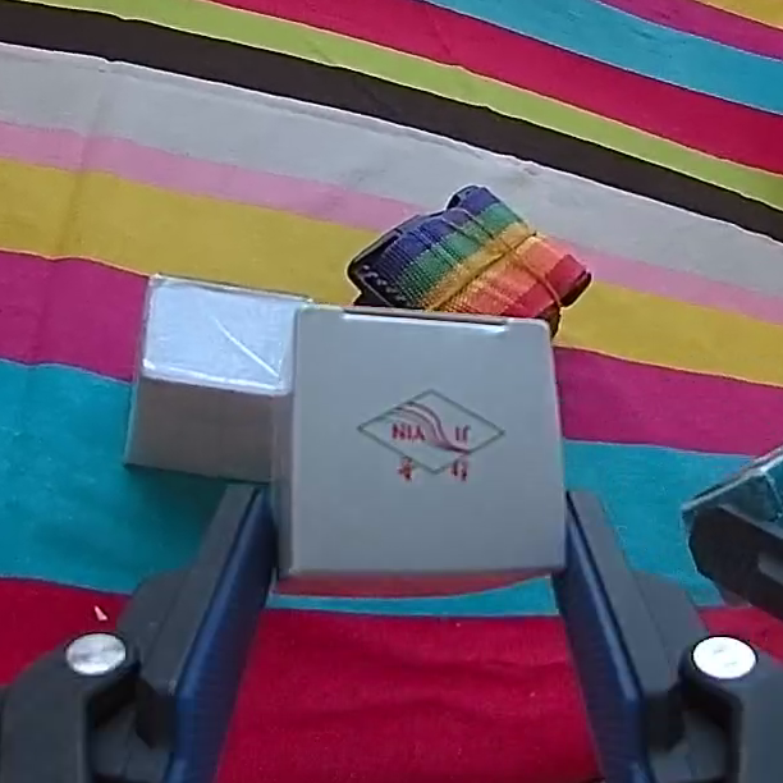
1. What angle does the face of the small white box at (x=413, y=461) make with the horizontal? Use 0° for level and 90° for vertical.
27°
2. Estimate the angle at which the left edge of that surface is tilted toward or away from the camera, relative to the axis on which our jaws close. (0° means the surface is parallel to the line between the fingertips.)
toward the camera by 9°
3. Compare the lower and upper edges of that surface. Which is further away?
the upper edge
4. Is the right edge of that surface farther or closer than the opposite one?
farther
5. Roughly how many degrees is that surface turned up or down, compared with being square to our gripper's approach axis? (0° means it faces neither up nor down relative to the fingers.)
up by 36°
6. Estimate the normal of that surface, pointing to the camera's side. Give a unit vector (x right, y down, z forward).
x=0.15, y=-0.25, z=-0.96
